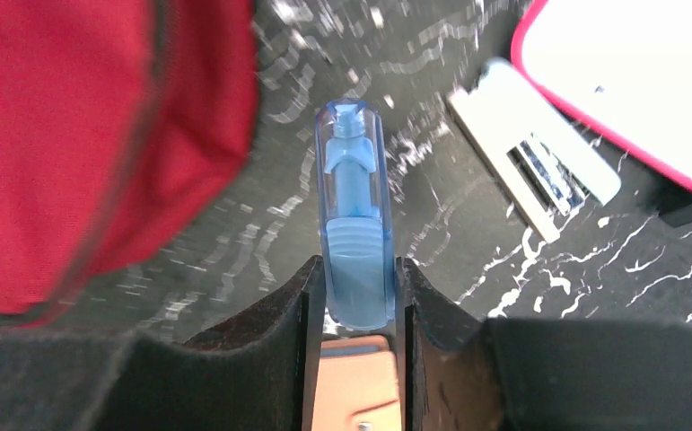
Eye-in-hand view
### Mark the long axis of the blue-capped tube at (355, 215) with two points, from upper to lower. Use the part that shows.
(346, 98) and (364, 330)

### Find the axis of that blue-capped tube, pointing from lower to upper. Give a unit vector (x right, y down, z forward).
[-0.08, -0.98, -0.16]

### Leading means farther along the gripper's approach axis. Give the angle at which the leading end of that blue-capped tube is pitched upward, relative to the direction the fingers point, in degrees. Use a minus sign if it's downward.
50

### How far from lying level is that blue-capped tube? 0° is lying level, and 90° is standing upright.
3 degrees

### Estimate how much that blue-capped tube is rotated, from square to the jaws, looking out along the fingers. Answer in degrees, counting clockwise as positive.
-5

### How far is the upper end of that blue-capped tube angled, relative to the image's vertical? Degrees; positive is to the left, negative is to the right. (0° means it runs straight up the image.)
5

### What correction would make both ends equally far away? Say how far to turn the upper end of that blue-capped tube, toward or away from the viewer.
turn it away from the viewer by 10 degrees

